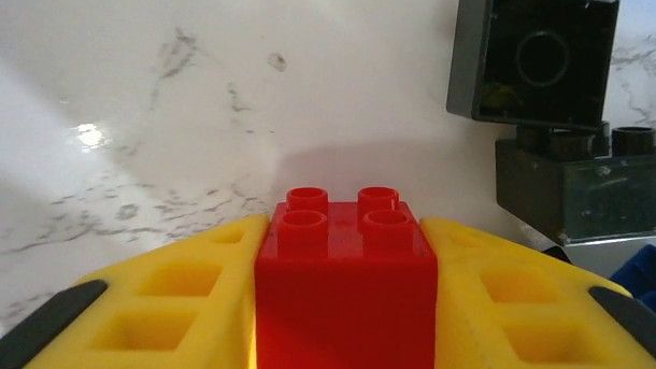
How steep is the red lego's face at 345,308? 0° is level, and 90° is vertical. 5°.
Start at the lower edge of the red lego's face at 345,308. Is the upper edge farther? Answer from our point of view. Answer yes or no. No.
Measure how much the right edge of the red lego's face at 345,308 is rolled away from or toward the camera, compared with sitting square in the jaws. 2° away.
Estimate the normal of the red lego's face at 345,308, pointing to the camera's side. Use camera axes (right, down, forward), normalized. [-0.02, 0.28, -0.96]
